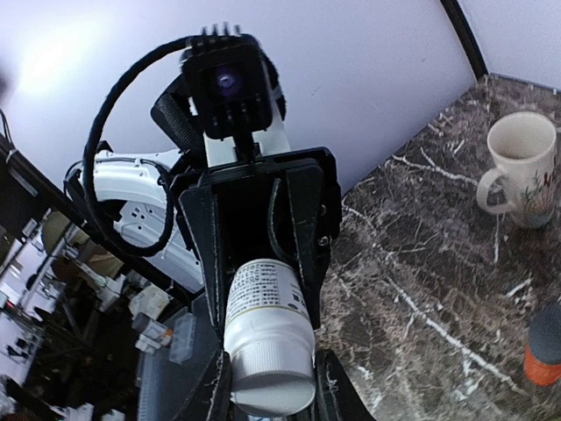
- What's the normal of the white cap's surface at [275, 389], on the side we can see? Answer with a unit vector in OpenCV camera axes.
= (0.04, 0.25, -0.97)
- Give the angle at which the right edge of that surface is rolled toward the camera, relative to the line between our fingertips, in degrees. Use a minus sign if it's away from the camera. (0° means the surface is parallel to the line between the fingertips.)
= -1
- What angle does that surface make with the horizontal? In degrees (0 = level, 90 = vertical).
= 73 deg.
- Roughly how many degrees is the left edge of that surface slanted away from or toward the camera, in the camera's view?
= Toward by 2 deg.
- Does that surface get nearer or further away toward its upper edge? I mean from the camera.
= Nearer.
